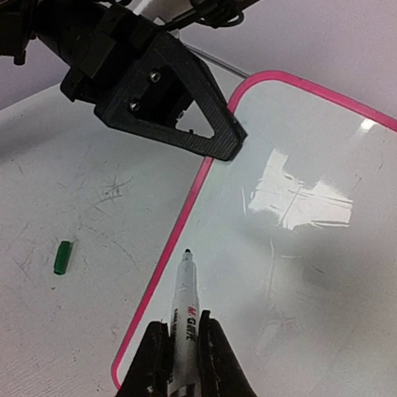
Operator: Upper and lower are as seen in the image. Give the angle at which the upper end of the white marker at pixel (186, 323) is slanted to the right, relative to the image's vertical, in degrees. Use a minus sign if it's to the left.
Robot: 3
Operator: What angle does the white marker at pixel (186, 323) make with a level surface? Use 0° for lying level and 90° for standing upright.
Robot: 26°
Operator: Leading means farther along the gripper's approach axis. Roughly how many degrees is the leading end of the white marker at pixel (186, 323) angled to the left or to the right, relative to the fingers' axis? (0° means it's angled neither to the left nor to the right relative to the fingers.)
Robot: 3° right
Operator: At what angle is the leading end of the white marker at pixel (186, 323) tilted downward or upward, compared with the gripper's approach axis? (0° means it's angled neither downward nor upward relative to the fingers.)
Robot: 7° down
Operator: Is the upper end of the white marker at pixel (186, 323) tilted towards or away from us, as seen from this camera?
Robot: Away
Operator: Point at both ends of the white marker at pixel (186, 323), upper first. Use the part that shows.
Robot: (189, 250) and (182, 396)
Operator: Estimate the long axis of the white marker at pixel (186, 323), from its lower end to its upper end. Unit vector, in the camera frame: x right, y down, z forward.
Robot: (-0.01, -0.41, 0.91)
